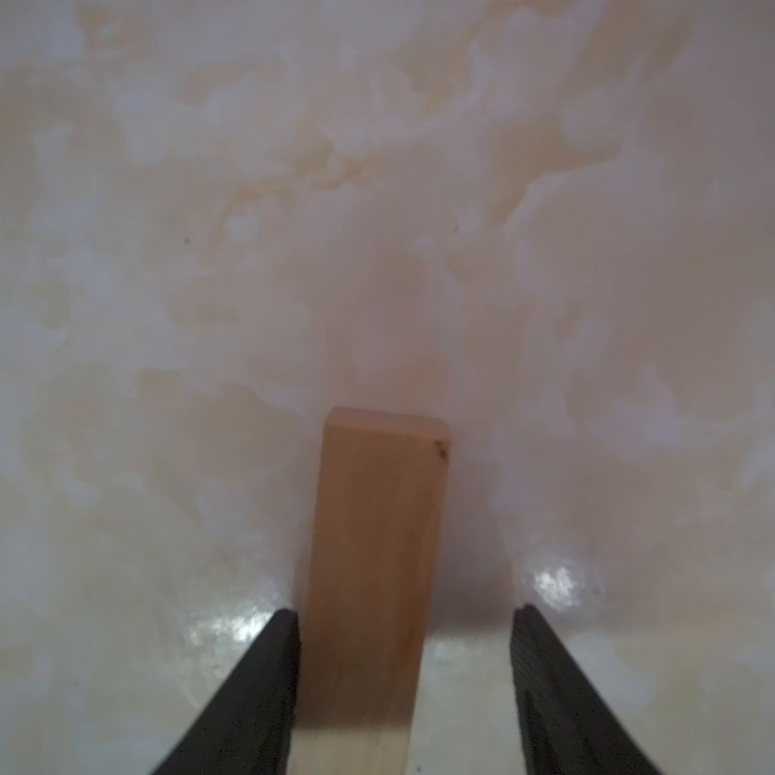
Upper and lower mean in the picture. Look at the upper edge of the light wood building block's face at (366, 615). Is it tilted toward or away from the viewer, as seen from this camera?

Toward

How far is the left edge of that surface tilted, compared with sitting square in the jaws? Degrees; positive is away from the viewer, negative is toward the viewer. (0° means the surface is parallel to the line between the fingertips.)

0

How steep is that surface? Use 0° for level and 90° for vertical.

2°

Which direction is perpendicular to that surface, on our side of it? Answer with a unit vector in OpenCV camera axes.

(-0.03, 0.17, -0.98)

